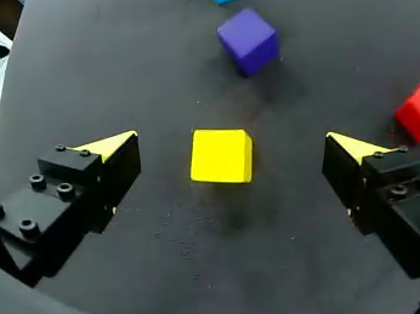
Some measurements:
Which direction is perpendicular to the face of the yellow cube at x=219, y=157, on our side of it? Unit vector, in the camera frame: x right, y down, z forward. (-0.25, -0.12, -0.96)
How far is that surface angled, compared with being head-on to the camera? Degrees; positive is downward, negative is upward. -7
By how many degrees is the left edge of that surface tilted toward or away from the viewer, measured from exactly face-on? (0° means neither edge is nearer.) Away by 13°.
